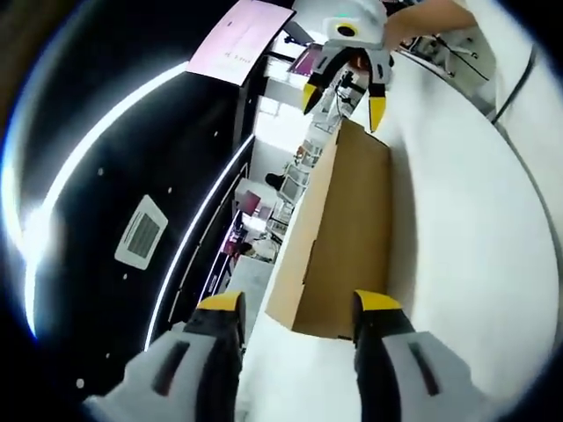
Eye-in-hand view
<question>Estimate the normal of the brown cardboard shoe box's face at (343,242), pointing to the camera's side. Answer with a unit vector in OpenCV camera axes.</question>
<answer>x=0.27, y=-0.40, z=-0.88</answer>
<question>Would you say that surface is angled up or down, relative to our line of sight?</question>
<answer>Up</answer>
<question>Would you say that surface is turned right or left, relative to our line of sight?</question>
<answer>Right</answer>
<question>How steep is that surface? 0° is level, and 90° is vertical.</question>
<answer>87 degrees</answer>
